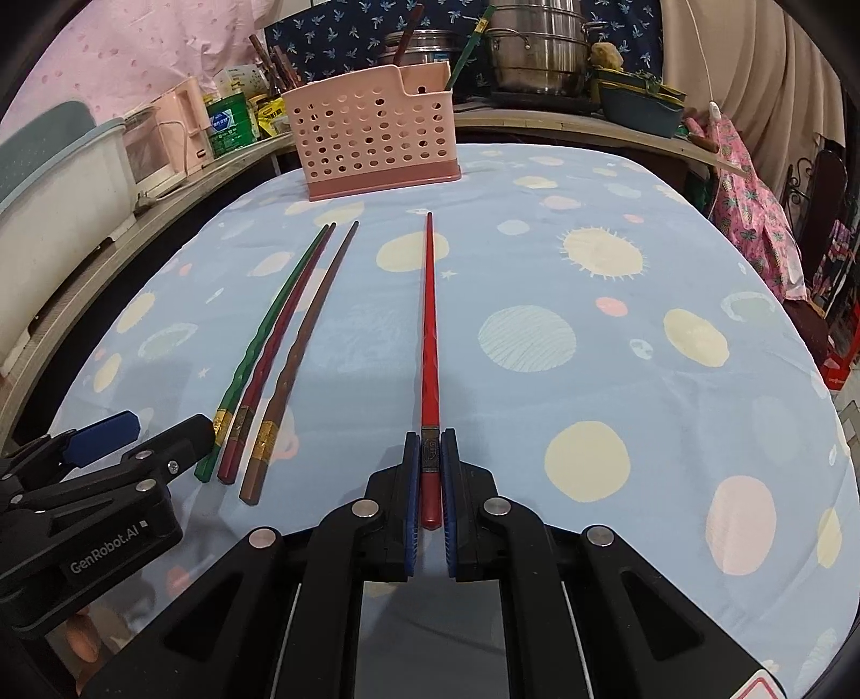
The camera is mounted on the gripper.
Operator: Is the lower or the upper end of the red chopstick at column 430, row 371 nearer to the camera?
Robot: The lower end.
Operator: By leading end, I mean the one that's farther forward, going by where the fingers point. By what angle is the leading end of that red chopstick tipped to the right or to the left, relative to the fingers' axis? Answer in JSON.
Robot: {"direction": "left", "degrees": 1}
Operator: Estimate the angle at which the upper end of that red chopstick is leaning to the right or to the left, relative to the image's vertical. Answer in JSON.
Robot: {"direction": "left", "degrees": 1}
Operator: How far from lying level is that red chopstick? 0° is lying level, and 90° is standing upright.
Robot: 1 degree.
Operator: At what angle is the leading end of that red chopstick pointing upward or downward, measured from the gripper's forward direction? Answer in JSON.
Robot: {"direction": "up", "degrees": 33}
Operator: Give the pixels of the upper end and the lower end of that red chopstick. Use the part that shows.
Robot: column 428, row 213 and column 431, row 530
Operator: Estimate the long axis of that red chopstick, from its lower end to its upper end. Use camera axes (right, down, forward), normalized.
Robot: (-0.01, -0.71, 0.70)
